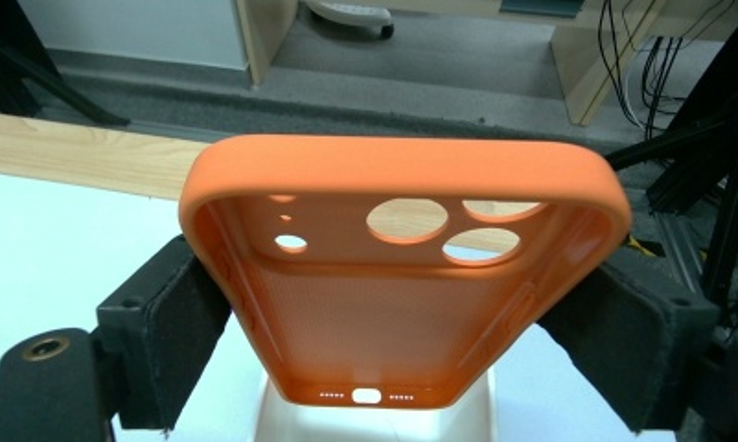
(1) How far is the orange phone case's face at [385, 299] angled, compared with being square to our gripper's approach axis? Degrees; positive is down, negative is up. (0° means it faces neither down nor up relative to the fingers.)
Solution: 33
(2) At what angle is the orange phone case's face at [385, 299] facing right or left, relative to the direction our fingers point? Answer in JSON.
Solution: {"direction": "left", "degrees": 3}
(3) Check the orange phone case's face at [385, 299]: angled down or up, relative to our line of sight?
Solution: down
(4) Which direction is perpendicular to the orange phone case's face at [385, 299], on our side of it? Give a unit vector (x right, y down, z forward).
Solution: x=-0.01, y=0.77, z=-0.64
